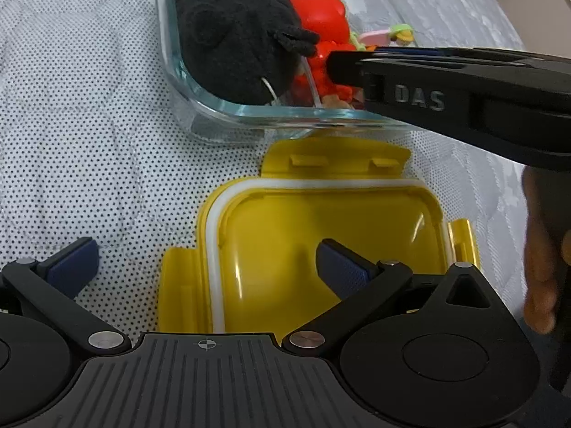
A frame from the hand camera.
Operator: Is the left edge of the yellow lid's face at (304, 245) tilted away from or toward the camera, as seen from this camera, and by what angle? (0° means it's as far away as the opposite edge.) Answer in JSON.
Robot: {"direction": "toward", "degrees": 31}
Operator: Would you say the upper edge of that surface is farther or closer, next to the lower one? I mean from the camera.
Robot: Farther.
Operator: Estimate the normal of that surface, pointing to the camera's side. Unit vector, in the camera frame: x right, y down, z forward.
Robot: (0.47, -0.24, -0.85)
